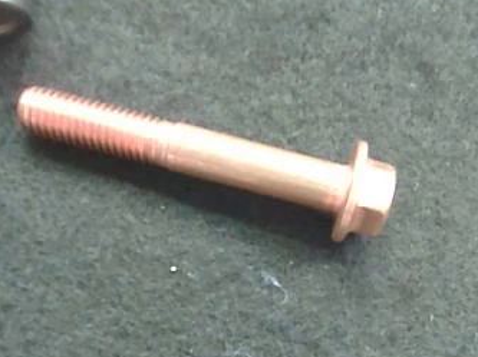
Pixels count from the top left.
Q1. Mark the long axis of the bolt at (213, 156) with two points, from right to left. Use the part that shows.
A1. (391, 205) and (17, 102)

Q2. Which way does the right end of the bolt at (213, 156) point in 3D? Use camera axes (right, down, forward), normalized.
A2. [0.97, 0.26, -0.05]

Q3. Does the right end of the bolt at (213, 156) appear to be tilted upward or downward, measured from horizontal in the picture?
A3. down

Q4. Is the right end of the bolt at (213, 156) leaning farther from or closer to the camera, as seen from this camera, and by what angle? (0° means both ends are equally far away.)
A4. 6° closer

